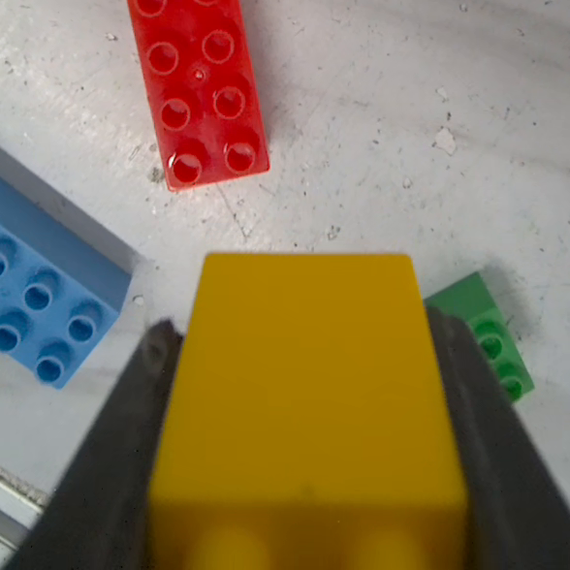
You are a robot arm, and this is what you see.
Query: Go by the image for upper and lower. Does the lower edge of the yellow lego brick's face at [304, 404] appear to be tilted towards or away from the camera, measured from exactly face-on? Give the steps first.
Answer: Normal (right, down, forward): (0.02, -0.76, -0.65)
Result: Towards
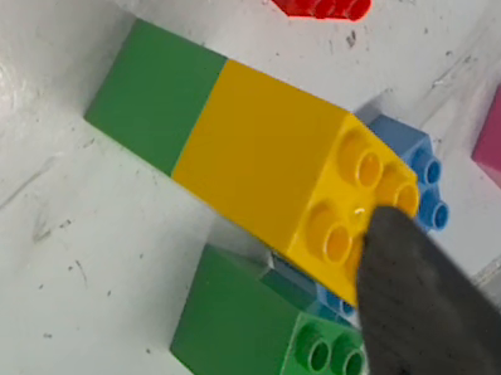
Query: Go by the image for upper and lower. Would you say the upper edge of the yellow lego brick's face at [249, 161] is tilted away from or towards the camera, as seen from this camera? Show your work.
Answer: Normal (right, down, forward): (-0.52, -0.35, -0.78)
Result: Away
